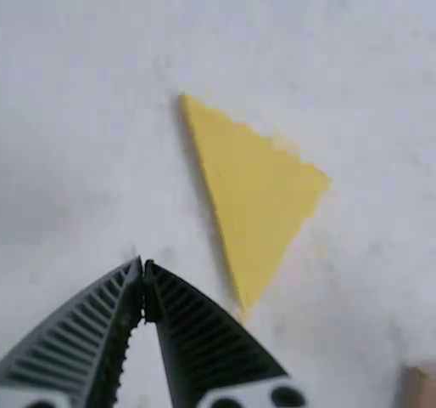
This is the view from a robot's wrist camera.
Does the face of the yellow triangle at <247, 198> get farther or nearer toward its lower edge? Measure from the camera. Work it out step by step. Normal (right, down, forward): (0.10, 0.20, -0.97)
Result: Farther.
